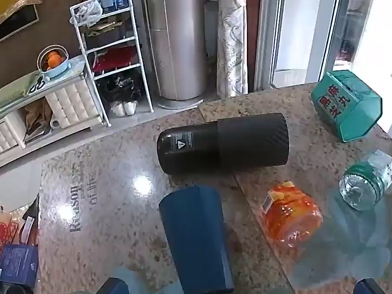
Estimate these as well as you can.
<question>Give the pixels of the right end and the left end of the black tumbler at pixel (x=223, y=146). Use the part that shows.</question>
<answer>(x=288, y=139) and (x=157, y=155)</answer>
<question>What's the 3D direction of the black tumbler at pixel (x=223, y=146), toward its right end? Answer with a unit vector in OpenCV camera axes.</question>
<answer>(0.99, -0.13, -0.10)</answer>
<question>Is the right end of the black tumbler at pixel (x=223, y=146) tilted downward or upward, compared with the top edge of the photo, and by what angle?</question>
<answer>7 degrees up.</answer>
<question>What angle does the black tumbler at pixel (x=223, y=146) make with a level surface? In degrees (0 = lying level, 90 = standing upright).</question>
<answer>4 degrees.</answer>
